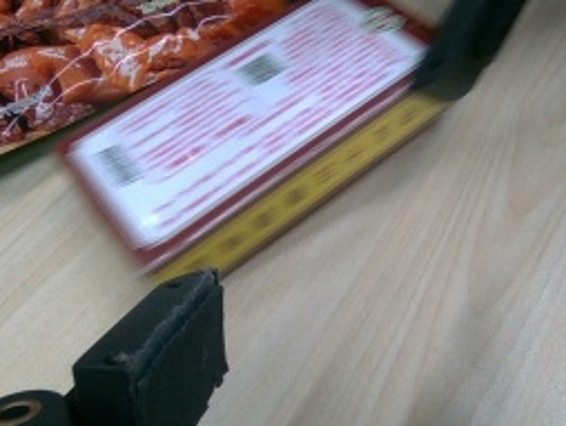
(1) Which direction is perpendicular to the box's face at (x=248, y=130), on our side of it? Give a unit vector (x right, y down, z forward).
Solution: x=-0.15, y=-0.56, z=-0.82
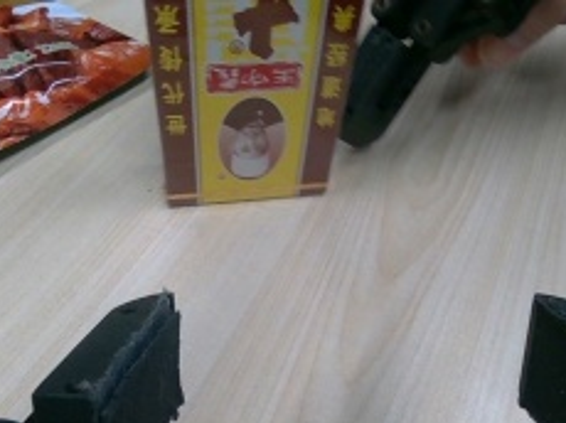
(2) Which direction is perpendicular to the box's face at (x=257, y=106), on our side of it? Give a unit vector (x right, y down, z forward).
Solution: x=0.18, y=0.66, z=-0.73
